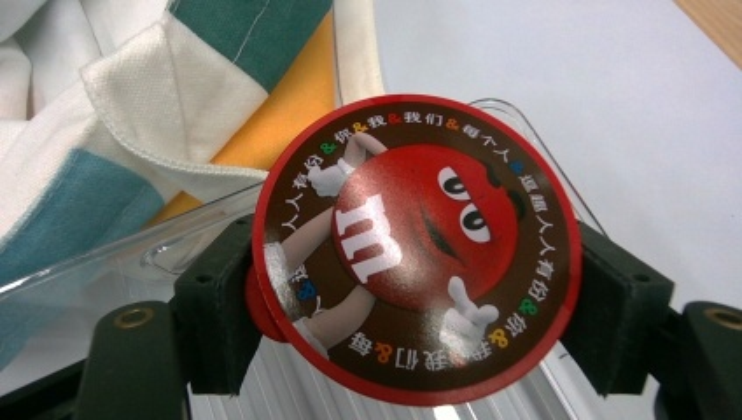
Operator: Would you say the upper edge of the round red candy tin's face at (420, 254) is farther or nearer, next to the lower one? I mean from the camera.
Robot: farther
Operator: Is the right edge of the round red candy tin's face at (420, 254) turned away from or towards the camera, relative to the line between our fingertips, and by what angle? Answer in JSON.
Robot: {"direction": "away", "degrees": 1}
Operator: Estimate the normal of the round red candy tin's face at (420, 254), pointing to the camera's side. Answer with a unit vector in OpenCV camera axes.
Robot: [0.03, -0.31, -0.95]
